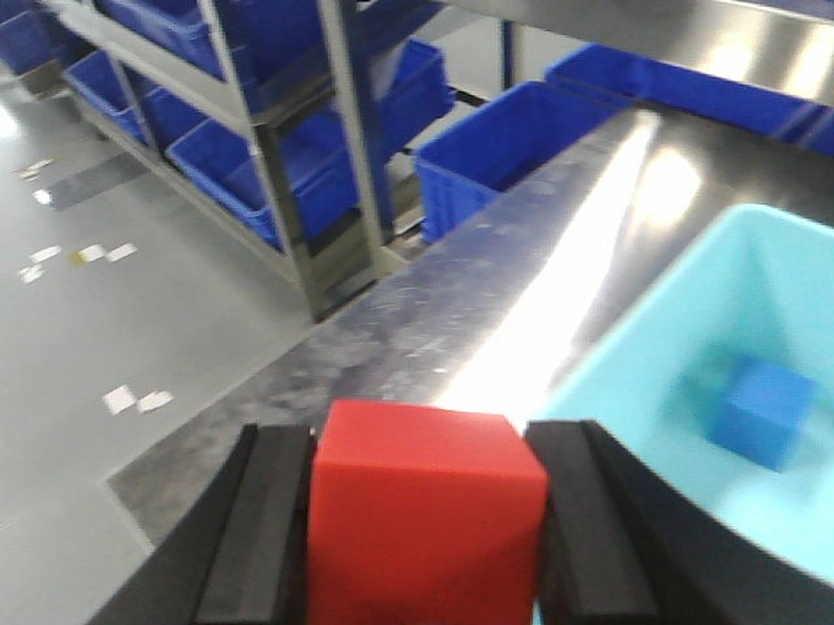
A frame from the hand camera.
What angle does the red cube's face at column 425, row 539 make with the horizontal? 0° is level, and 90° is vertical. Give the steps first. Normal (right, down, forward): (0.08, 0.33, -0.94)
Up: (-0.11, -0.69, -0.71)
Result: 65°
